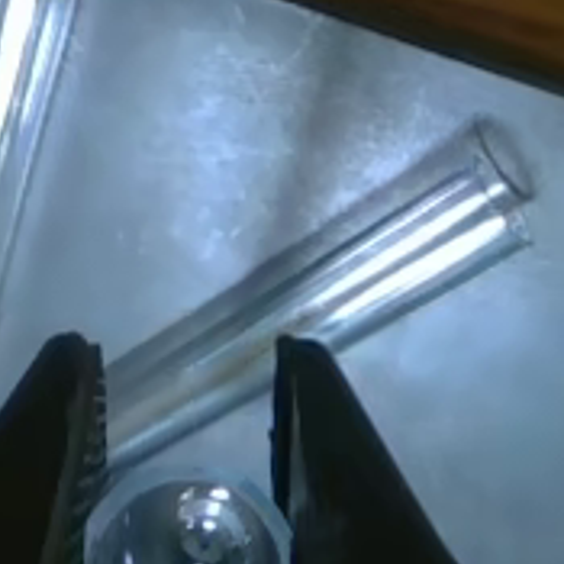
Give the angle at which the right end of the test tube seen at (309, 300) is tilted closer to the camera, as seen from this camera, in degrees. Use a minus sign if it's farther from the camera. 19
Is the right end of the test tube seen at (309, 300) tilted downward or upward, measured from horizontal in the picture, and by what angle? 30° up
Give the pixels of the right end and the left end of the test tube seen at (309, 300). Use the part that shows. (528, 172) and (90, 427)
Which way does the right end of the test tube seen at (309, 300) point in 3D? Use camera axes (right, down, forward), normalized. [0.82, -0.48, -0.32]
